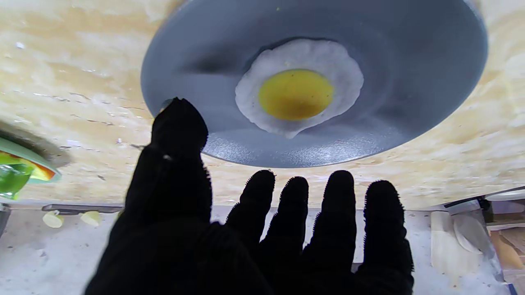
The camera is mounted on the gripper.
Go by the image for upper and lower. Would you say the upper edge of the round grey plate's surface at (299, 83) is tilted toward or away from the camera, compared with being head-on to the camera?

Toward

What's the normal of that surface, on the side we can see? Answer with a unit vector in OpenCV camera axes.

(0.00, 0.88, -0.47)

